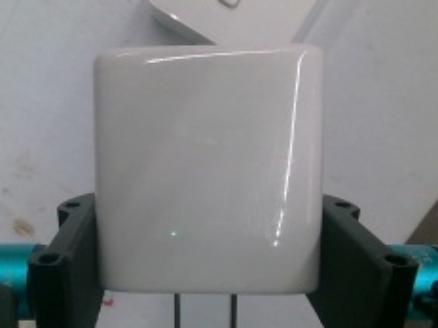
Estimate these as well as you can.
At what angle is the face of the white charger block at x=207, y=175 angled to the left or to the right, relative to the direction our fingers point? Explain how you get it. Normal (right, down, forward): (0.06, -0.02, -1.00)
Fingers: (-0.12, -0.17, 0.98)
Result: to the left by 3°
